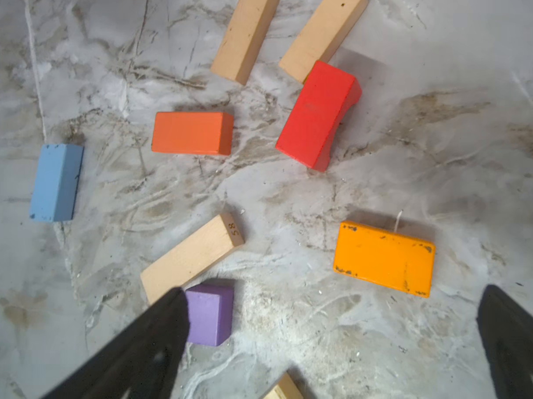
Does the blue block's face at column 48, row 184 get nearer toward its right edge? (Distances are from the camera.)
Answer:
yes
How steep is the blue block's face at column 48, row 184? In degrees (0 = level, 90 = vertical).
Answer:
1°
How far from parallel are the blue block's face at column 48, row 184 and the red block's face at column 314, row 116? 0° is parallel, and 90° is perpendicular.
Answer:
3°
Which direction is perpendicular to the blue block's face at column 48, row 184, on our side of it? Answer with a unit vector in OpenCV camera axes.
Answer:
(-0.42, 0.03, -0.91)
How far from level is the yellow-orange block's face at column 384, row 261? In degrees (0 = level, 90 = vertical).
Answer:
1°
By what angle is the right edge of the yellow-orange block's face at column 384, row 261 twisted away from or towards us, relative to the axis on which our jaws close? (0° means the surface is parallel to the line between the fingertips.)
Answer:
15° towards
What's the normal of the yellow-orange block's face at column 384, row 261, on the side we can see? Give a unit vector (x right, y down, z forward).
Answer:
(-0.45, 0.03, -0.89)
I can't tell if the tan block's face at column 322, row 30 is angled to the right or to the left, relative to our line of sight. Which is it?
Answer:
left
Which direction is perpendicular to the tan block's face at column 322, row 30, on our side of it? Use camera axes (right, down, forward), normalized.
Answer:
(-0.44, 0.02, -0.90)
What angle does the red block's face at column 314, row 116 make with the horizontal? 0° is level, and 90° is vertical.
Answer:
2°
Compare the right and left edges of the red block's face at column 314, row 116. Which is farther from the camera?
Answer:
left
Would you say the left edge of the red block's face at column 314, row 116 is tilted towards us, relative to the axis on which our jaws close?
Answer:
no
